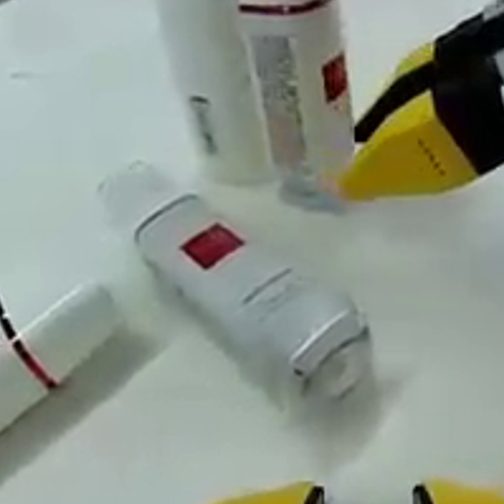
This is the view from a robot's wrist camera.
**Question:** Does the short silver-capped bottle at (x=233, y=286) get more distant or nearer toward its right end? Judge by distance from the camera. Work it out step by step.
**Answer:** Ends: right (x=358, y=393); left (x=113, y=173)
Axis, left to right (right, down, forward): (0.59, 0.46, -0.66)
Result: nearer

